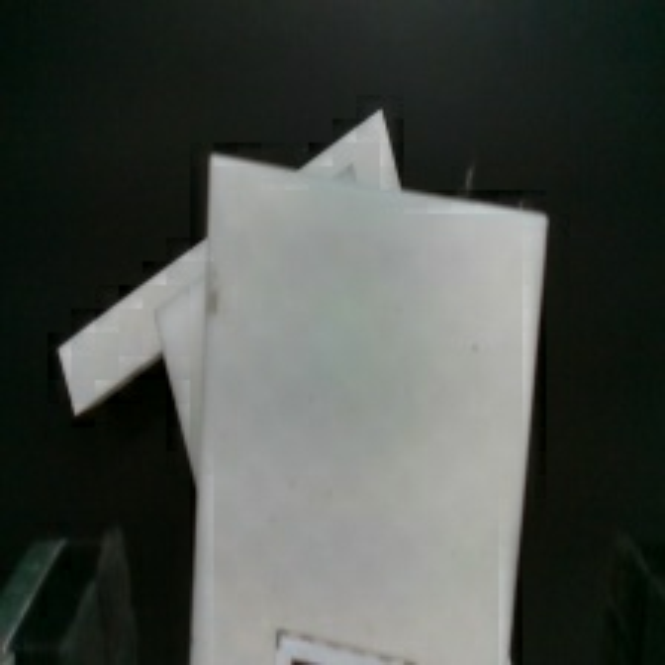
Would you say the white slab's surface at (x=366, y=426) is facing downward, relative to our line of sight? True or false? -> true
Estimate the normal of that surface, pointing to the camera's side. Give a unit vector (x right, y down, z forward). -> x=0.00, y=0.17, z=-0.99
